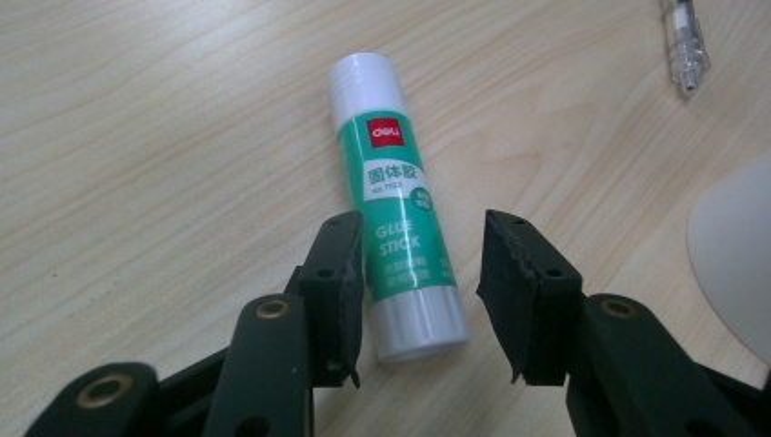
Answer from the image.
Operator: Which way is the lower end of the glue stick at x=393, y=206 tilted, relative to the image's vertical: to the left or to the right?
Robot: to the right
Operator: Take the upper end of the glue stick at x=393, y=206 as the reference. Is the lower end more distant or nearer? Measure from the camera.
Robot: nearer
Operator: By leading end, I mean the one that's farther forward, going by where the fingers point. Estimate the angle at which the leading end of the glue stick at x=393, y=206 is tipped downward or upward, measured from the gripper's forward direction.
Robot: upward by 52 degrees
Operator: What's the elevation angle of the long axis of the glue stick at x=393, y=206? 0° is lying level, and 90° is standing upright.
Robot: 3 degrees
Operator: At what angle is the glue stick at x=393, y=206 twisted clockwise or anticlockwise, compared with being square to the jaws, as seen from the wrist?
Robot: anticlockwise by 16 degrees
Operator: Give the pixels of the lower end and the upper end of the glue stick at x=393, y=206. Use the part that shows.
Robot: x=429, y=355 and x=356, y=54
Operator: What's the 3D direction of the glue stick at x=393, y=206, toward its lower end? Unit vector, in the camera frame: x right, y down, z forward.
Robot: x=0.21, y=0.91, z=-0.35
